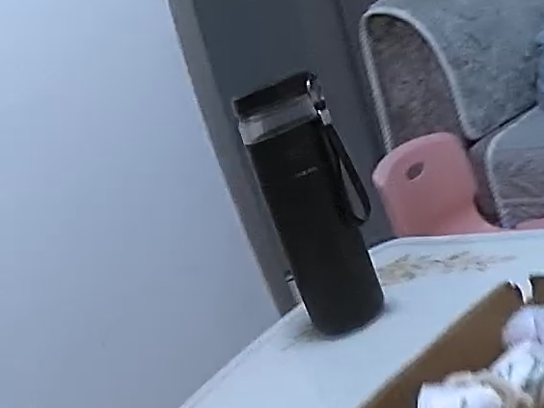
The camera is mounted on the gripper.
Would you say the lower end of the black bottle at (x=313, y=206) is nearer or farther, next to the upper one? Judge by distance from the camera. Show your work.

Ends: lower (x=354, y=332); upper (x=279, y=80)
Axis, upper to lower (right, down, forward): x=0.34, y=0.93, z=0.17
Result: Farther.

